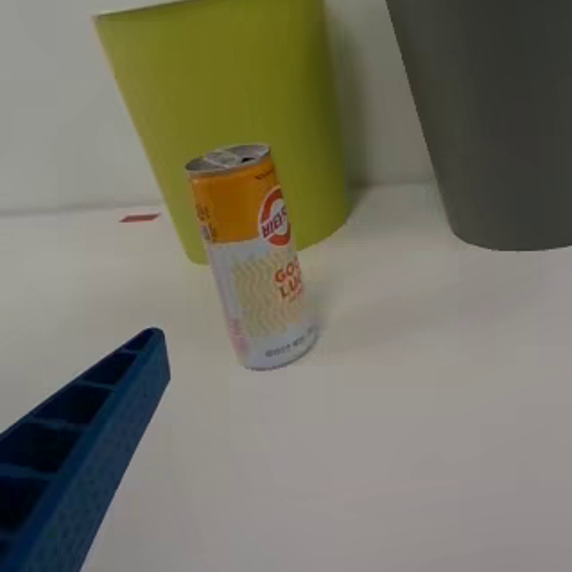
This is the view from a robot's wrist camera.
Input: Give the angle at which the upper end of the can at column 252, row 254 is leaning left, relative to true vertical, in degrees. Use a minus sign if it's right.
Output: -1
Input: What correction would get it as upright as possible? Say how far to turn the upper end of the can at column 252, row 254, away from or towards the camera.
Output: turn it towards the camera by 2 degrees
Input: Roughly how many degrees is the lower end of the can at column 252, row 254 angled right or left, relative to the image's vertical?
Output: right by 13 degrees
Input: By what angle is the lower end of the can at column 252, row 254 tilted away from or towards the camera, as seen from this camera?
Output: away by 20 degrees
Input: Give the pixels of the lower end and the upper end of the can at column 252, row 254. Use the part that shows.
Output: column 279, row 366 and column 227, row 146
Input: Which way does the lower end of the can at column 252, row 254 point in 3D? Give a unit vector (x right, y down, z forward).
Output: x=0.22, y=0.89, z=0.39
